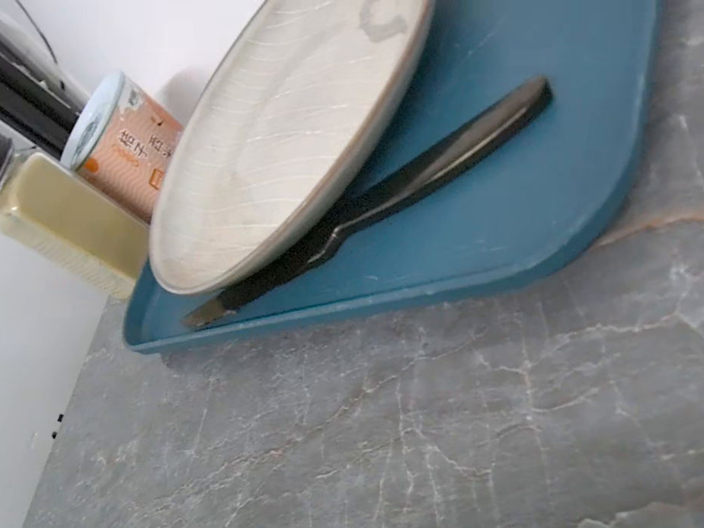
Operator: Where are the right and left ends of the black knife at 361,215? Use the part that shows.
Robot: 551,90 and 188,329
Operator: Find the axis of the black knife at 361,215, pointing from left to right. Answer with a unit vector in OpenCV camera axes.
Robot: x=0.74, y=-0.41, z=-0.53
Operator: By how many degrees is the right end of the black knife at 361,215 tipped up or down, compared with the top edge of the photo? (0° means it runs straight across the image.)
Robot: 33 degrees up.
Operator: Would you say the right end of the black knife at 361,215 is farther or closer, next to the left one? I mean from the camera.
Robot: Closer.
